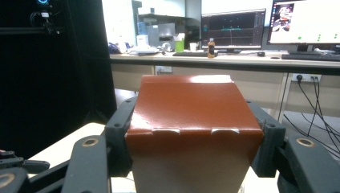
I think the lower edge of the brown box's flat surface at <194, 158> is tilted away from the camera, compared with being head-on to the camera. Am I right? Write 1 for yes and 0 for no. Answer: 1
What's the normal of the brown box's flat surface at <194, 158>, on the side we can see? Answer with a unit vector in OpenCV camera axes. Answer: x=0.03, y=0.55, z=-0.83
